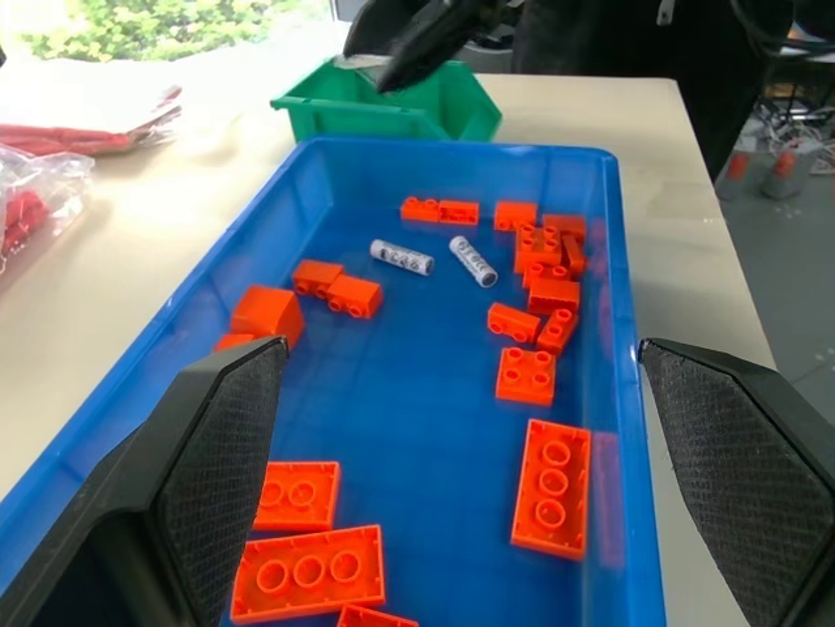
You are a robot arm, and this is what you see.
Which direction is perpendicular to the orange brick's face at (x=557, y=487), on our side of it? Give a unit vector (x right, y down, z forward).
x=-0.04, y=-0.69, z=-0.73
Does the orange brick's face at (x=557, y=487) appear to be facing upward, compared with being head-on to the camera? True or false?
true
